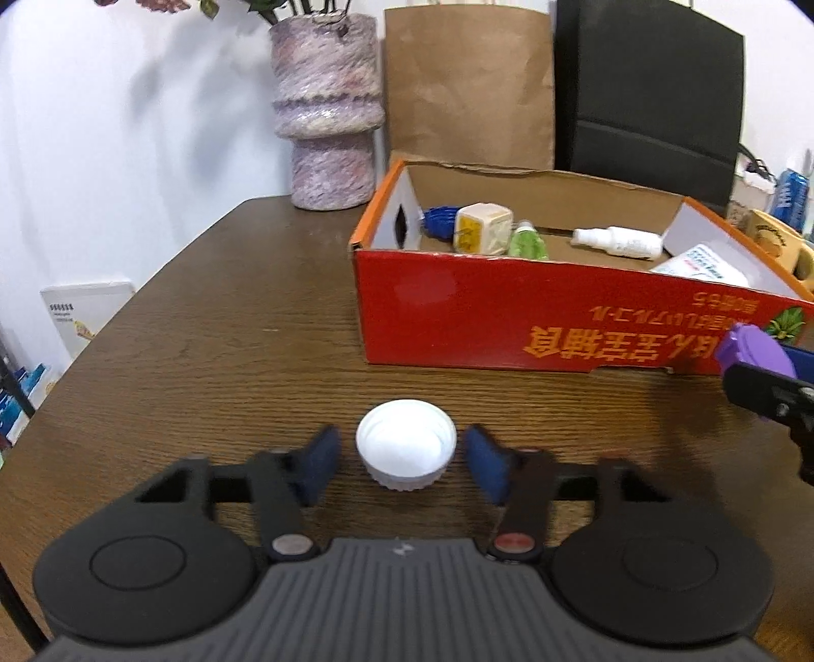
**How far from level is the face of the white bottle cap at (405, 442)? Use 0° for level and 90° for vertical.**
8 deg

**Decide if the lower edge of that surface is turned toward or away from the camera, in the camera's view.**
toward

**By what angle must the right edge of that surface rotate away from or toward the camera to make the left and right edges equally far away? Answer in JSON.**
{"turn": "away", "degrees": 2}

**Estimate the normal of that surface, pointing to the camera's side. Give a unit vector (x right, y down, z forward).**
(-0.03, -0.72, -0.70)

